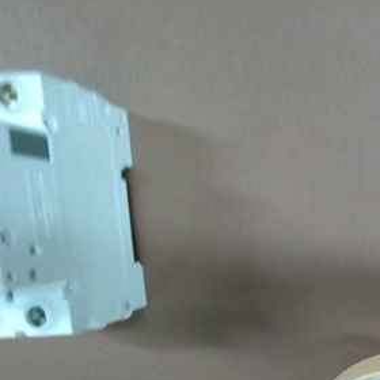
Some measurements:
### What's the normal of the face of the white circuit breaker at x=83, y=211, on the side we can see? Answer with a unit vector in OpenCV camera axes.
[0.91, -0.08, -0.40]

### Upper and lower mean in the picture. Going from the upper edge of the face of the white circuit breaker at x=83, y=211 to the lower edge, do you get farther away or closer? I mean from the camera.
closer

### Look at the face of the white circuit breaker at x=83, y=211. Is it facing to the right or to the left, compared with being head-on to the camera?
right

